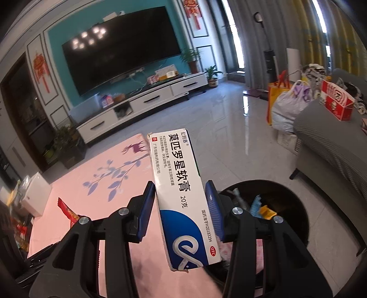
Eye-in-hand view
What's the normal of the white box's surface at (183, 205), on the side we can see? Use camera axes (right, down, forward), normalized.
(-0.02, -0.47, -0.88)

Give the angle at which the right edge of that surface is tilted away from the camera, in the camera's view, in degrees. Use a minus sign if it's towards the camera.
-1

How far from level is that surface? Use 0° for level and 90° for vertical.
28°

